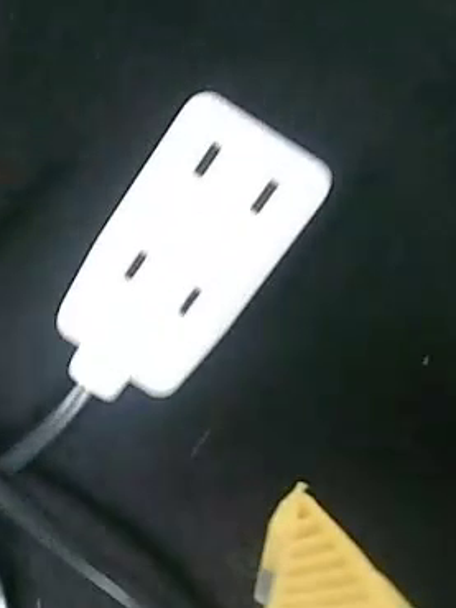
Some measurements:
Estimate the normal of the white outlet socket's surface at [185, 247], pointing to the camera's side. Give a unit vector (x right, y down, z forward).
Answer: (0.11, 0.06, -0.99)
